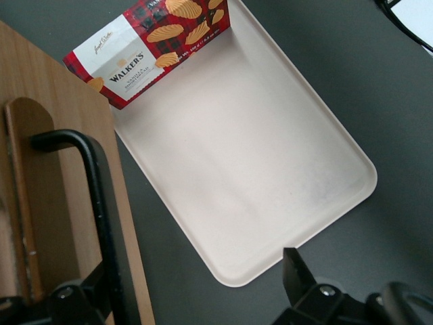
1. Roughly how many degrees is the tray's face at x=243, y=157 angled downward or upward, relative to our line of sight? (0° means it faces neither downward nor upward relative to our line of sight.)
5° upward
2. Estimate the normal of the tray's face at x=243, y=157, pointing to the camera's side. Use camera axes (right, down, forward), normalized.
[-0.10, -0.07, -0.99]
